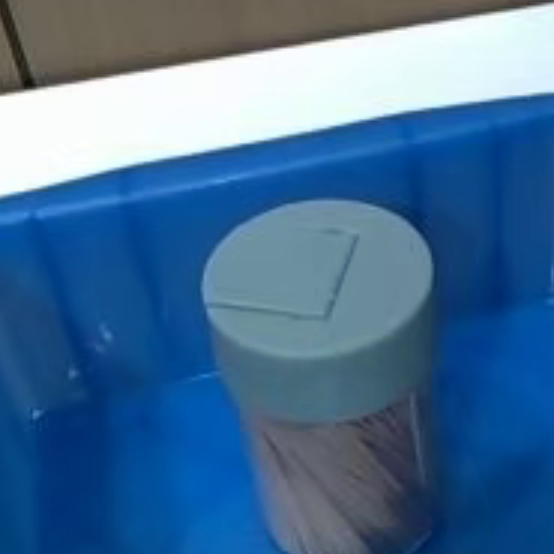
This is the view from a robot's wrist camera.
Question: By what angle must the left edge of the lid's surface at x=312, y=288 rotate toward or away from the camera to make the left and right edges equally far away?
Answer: turn it 4 degrees toward the camera

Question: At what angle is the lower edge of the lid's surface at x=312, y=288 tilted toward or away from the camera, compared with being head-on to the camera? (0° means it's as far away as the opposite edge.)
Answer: 47 degrees toward

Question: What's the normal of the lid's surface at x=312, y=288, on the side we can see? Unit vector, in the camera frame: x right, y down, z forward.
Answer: x=-0.07, y=-0.74, z=-0.67

